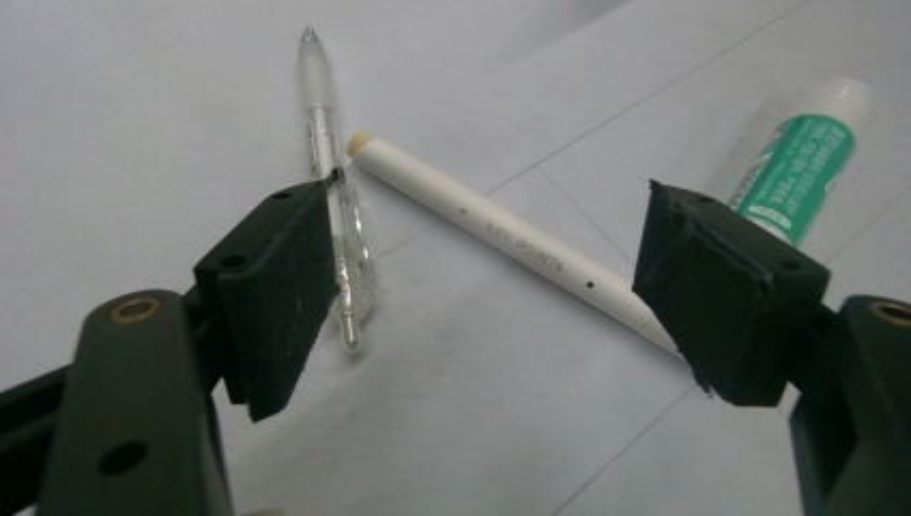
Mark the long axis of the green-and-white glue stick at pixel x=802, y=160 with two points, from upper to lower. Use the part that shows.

x=856, y=81 and x=756, y=228

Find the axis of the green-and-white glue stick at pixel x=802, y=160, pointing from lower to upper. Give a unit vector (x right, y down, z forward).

[0.66, -0.66, 0.35]

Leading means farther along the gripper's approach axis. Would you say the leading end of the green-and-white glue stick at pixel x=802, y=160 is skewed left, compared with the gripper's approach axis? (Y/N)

N

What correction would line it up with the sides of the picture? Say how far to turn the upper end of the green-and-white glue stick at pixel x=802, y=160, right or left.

Turn it 34° left

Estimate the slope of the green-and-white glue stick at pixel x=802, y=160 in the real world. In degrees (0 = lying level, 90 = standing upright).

1°

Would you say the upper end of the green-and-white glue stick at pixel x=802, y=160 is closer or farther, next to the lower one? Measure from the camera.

Farther

